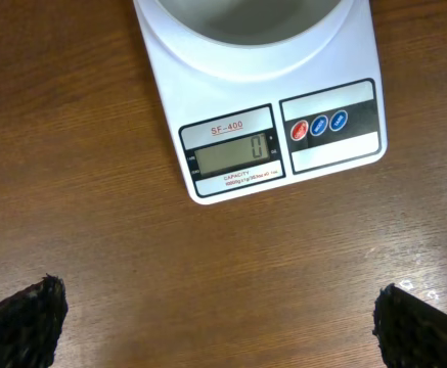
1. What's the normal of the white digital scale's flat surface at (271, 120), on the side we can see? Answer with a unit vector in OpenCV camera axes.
[0.04, 0.29, -0.96]
